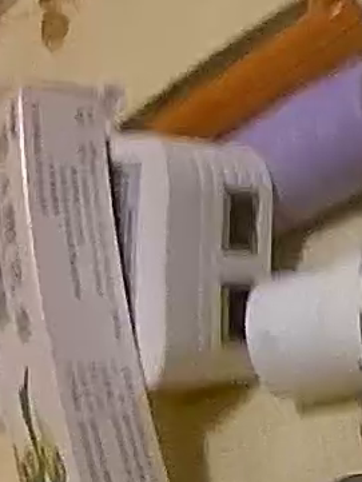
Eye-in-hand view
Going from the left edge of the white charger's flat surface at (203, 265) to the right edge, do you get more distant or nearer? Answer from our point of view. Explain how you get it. Normal (right, down, forward): (0.49, 0.00, -0.87)
Result: More distant.
